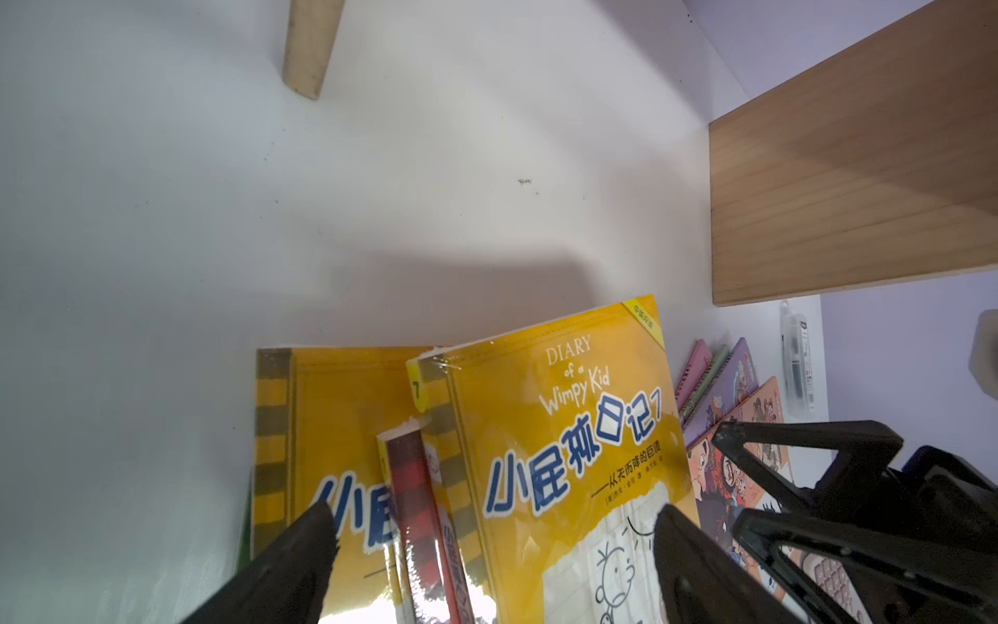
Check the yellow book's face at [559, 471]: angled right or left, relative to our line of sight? Right.
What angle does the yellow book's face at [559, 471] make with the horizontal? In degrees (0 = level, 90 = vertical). 1 degree.
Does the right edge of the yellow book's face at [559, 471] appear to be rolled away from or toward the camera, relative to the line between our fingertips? Away.
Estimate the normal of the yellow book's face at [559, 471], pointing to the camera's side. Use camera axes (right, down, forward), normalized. x=0.59, y=-0.16, z=-0.79
